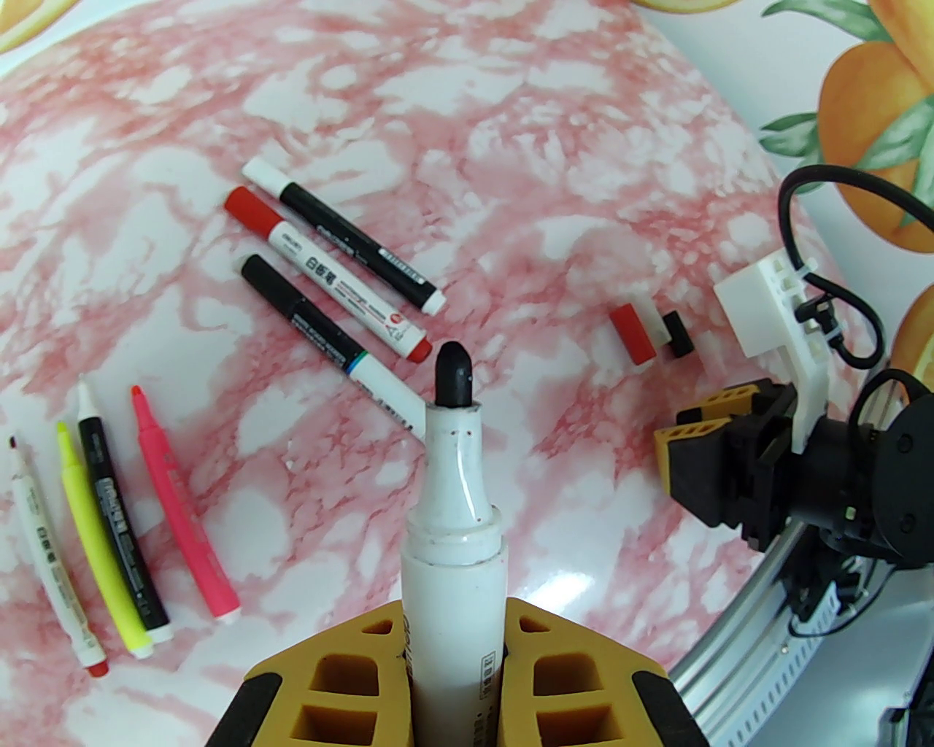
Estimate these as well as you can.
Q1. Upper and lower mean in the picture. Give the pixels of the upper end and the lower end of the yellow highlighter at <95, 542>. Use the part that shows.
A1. <60, 421> and <146, 657>

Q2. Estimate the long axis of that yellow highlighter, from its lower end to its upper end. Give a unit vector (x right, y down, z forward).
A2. x=-0.43, y=-0.89, z=0.15

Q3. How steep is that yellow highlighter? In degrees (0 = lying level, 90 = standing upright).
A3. 1 deg

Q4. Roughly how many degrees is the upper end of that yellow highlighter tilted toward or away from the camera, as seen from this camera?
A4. away by 7 deg

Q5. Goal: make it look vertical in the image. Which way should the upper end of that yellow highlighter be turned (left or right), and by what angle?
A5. turn it right by 20 deg

